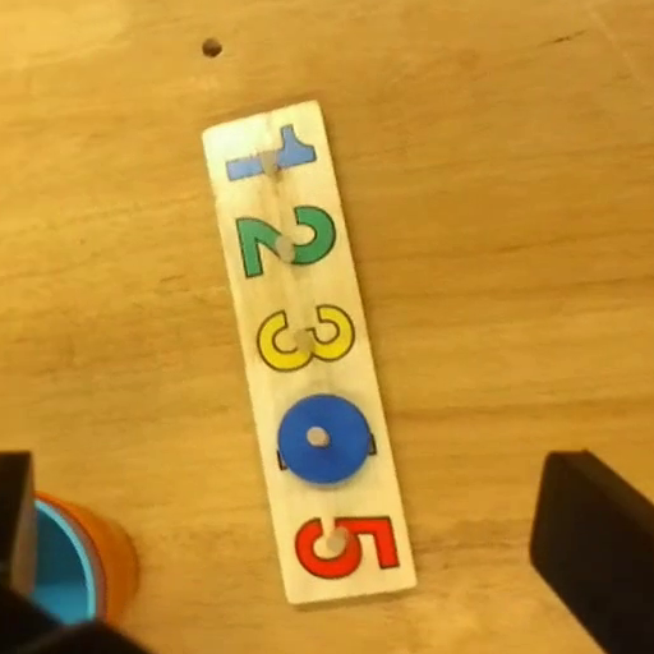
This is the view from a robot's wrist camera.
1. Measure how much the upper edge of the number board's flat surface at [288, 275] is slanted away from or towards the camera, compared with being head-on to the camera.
away from the camera by 11 degrees
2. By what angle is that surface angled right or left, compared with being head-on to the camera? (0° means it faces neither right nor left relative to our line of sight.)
left by 4 degrees
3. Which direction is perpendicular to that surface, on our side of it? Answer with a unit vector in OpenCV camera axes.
[-0.04, -0.14, -0.99]
